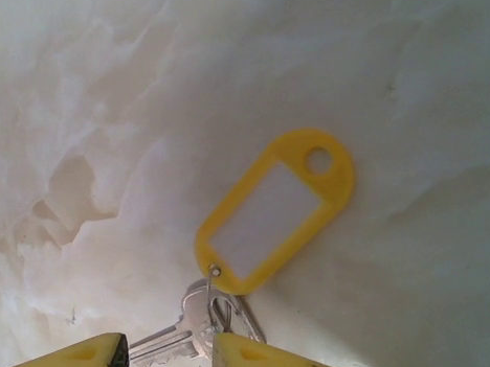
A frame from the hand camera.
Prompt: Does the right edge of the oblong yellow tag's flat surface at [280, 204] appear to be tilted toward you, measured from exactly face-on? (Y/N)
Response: Y

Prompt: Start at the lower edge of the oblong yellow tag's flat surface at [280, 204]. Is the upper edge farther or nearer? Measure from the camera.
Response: nearer

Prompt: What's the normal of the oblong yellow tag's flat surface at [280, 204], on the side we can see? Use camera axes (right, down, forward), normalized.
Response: [-0.45, 0.13, -0.88]

